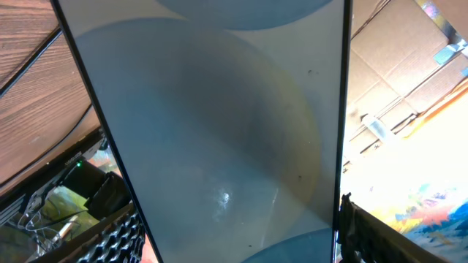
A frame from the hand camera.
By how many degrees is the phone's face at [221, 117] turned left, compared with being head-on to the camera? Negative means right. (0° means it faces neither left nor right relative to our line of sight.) 5
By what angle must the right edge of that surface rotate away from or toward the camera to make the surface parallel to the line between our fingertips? turn it away from the camera by 1 degree
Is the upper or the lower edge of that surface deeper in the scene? lower
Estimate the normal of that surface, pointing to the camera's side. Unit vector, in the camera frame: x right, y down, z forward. [-0.03, 0.40, -0.92]
